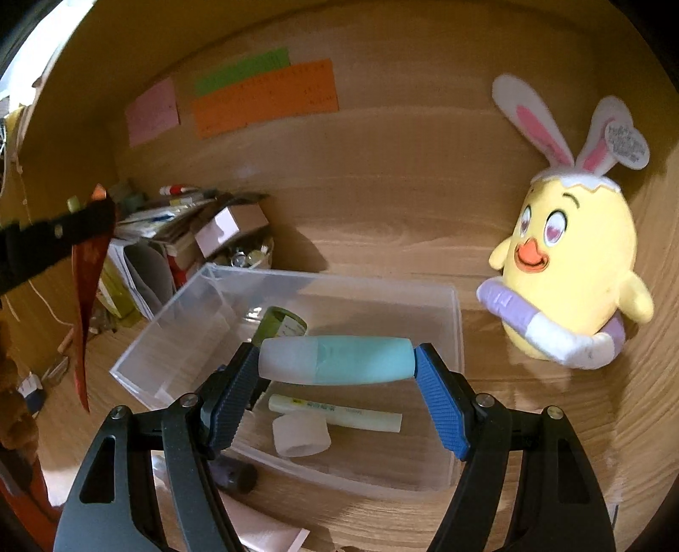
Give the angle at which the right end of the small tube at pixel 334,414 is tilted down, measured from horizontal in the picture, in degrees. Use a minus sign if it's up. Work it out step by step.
Ends: right 400,425; left 269,396
Result: 13
